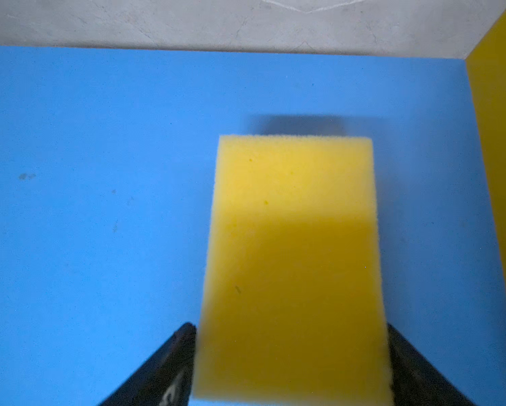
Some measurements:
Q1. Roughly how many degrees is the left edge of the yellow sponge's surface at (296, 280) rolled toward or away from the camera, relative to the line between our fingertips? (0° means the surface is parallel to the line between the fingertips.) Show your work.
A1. Normal (right, down, forward): x=-0.16, y=-0.31, z=-0.94
Line between the fingertips: x=0.99, y=0.00, z=-0.14
Result: away from the camera by 1°

